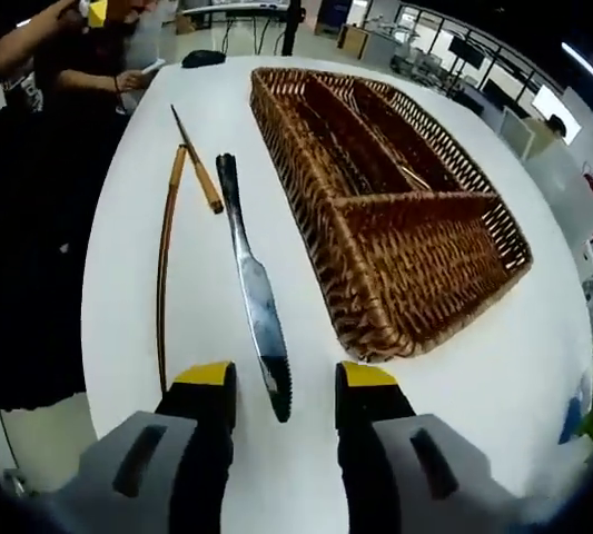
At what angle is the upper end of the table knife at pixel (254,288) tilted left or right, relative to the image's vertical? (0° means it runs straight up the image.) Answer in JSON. {"direction": "left", "degrees": 14}
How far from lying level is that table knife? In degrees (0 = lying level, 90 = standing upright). 0°
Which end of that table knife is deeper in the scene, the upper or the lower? Upper
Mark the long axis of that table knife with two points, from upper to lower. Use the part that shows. (223,154) and (292,420)
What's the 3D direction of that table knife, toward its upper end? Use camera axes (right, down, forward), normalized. x=-0.30, y=-0.89, z=0.36
